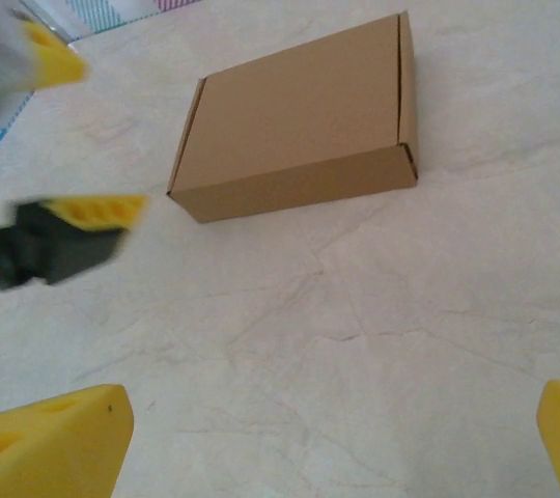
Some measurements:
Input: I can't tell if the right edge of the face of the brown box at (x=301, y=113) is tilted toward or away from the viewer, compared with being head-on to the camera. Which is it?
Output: Toward
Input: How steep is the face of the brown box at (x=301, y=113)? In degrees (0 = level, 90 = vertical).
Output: 1 degree
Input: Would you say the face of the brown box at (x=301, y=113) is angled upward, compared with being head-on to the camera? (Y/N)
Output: Y
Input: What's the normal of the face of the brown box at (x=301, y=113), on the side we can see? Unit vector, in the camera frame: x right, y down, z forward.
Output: [-0.45, -0.45, -0.77]
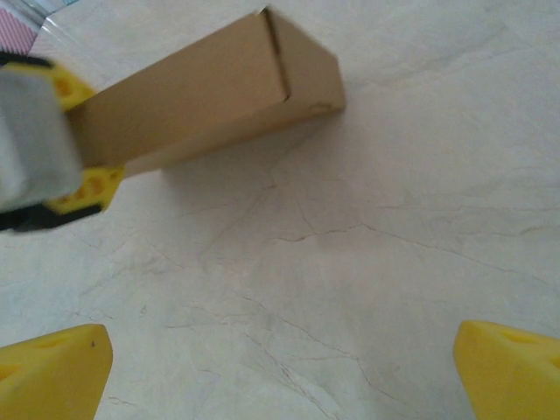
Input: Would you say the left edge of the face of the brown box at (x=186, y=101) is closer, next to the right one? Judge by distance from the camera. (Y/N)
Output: N
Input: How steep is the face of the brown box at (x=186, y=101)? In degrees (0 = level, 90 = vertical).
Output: 36 degrees
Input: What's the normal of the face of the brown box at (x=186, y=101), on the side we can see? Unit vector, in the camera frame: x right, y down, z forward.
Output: [-0.33, 0.24, -0.92]
